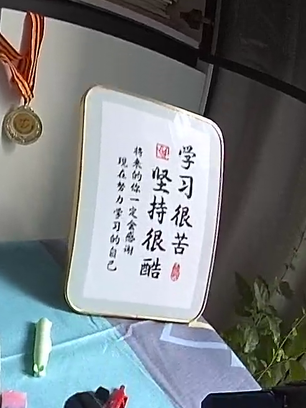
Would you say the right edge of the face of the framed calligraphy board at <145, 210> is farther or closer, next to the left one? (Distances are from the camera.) Farther
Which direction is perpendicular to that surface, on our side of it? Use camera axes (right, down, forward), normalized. (0.53, 0.00, -0.85)
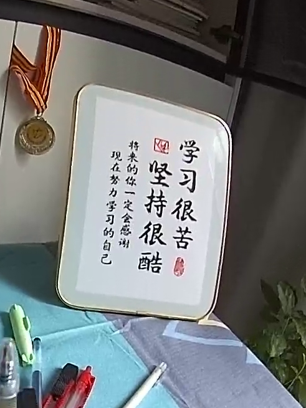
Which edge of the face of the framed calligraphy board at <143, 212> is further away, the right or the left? Right
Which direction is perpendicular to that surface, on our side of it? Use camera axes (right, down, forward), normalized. (0.42, -0.08, -0.90)
